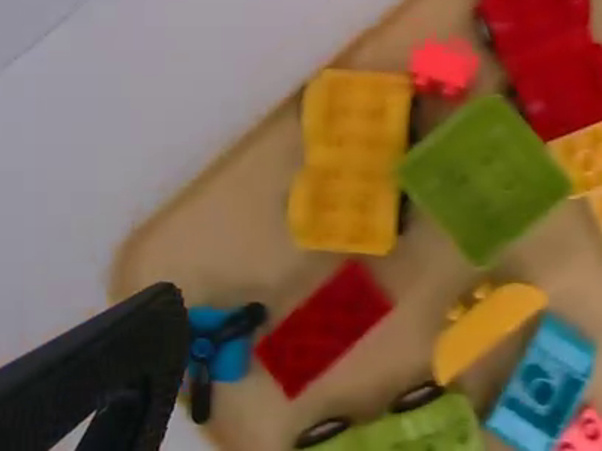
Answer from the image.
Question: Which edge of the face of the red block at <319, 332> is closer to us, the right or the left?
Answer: Right.

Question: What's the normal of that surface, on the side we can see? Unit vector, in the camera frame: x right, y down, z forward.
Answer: (-0.26, -0.09, -0.96)

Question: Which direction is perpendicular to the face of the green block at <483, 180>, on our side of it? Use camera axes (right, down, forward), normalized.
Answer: (-0.28, -0.03, -0.96)

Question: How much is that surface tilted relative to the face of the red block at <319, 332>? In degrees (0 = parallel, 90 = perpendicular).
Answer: 3°.

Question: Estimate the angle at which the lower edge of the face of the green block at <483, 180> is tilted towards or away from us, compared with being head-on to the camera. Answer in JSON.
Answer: {"direction": "towards", "degrees": 6}

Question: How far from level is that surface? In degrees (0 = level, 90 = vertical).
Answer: 2°.

